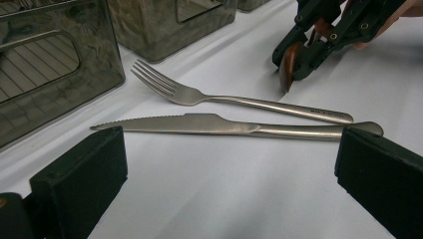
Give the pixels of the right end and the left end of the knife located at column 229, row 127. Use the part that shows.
column 382, row 134 and column 91, row 121

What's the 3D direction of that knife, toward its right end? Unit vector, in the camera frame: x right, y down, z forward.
x=1.00, y=0.05, z=0.03

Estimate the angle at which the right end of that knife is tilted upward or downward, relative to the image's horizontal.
3 degrees down

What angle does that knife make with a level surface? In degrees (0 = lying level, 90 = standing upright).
1 degree

